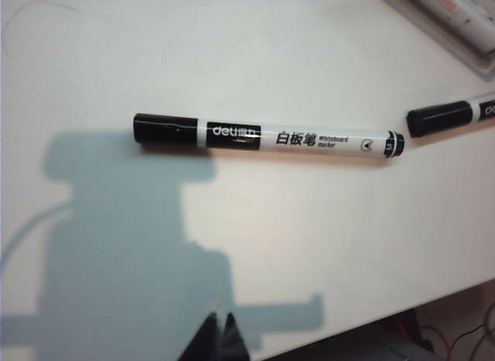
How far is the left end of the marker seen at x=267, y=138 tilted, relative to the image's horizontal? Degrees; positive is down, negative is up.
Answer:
-4
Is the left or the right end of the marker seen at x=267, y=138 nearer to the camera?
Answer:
the left end
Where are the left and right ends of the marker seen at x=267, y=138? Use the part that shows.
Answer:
x=134, y=127 and x=403, y=148
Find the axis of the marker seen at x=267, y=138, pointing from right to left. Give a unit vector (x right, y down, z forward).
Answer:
x=-0.99, y=-0.06, z=-0.11
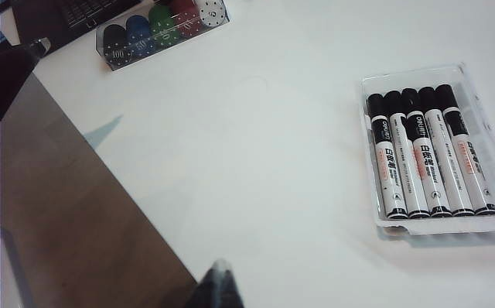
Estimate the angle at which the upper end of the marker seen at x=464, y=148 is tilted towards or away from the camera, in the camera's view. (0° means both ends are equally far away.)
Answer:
36° away from the camera
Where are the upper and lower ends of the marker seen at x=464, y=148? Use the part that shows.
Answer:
x=441, y=85 and x=487, y=215
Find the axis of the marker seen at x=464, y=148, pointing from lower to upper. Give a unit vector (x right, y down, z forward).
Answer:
x=0.10, y=-0.80, z=0.59
